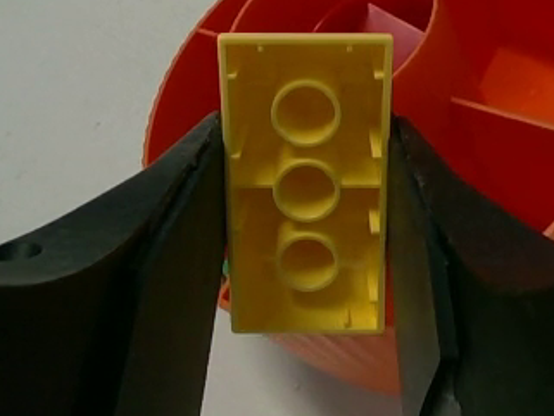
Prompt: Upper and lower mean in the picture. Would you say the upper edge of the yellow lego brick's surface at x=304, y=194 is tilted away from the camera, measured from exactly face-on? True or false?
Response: false

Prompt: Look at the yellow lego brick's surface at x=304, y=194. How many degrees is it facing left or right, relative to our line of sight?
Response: left by 1°

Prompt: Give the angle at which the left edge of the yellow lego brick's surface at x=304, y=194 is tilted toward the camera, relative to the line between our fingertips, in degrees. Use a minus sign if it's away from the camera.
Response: 2

